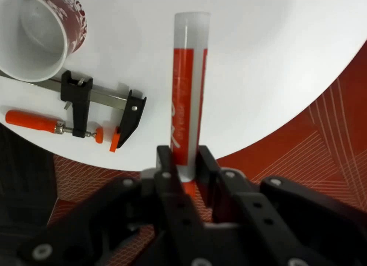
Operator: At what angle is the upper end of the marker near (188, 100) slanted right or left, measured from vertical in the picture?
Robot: Right by 4°.
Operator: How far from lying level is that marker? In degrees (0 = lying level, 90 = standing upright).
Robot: 12°.
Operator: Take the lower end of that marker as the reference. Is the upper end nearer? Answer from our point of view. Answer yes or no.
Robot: Yes.
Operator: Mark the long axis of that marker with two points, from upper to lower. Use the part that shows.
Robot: (194, 12) and (182, 181)
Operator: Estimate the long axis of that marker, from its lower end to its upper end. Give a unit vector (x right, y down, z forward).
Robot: [0.06, -0.93, -0.36]
